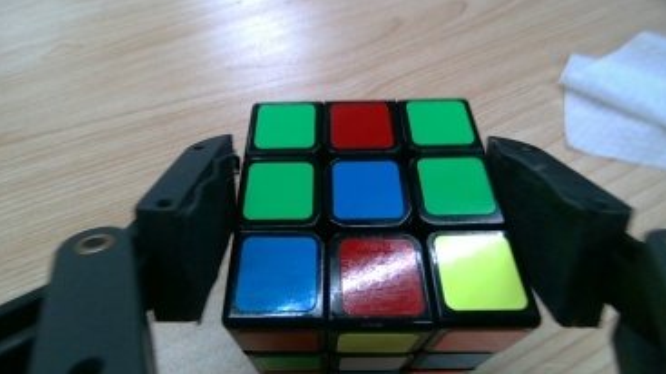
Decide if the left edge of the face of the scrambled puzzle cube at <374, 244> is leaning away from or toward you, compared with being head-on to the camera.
toward me
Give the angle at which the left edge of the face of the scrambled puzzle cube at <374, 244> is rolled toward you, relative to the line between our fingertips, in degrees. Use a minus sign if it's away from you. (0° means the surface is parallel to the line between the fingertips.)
2
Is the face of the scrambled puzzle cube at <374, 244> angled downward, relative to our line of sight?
no
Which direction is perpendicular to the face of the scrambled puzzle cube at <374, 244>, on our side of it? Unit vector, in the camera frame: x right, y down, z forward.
[0.07, -0.55, -0.83]
